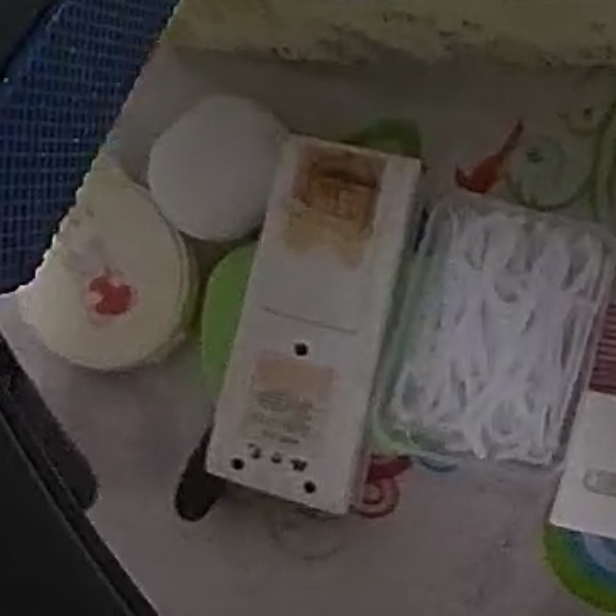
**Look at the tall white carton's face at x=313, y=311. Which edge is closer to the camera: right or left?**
the right edge

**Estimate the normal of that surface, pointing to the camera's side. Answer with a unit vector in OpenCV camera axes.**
x=-0.33, y=-0.08, z=-0.94

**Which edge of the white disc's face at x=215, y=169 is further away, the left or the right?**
the left edge

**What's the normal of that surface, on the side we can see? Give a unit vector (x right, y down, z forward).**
x=-0.34, y=-0.03, z=-0.94

